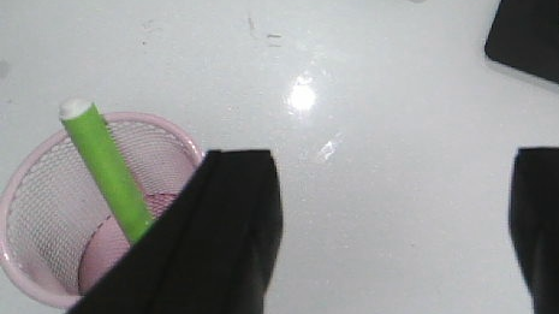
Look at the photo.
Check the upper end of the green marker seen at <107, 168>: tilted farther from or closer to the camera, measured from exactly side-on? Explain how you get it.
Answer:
Ends: upper <70, 99>; lower <144, 236>
Axis, lower to upper (right, down, forward): (-0.30, -0.76, -0.58)
Result: Closer to the camera.
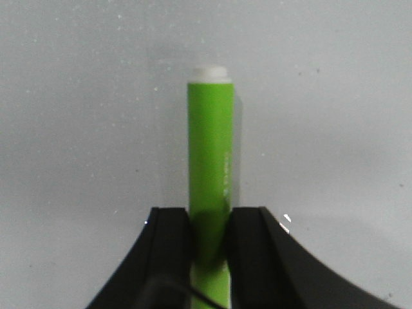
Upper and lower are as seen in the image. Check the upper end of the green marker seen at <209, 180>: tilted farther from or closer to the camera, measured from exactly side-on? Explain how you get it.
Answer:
Ends: upper <211, 65>; lower <207, 305>
Axis, lower to upper (right, down, forward): (0.01, -0.96, -0.27)
Result: Closer to the camera.
